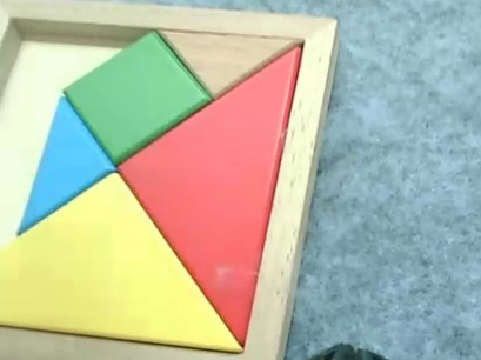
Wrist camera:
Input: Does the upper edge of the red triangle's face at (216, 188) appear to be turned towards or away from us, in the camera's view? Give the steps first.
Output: Normal (right, down, forward): (-0.26, -0.42, -0.87)
Result: Away.
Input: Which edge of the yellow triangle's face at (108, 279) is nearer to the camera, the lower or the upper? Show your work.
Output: Normal (right, down, forward): (-0.28, -0.40, -0.87)
Result: Lower.
